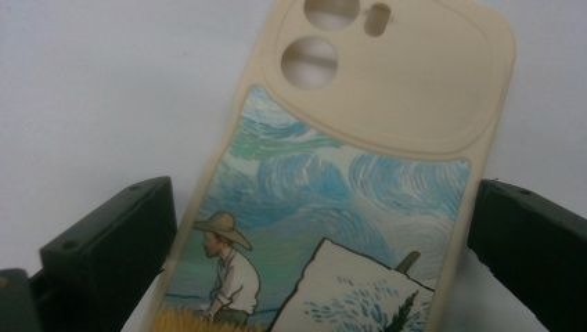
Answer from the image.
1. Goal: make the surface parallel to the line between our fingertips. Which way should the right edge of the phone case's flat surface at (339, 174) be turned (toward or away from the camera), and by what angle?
turn it 2° away from the camera
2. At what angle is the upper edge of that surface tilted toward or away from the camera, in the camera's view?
7° away
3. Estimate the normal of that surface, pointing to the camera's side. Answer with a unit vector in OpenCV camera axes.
(-0.02, -0.14, -0.99)
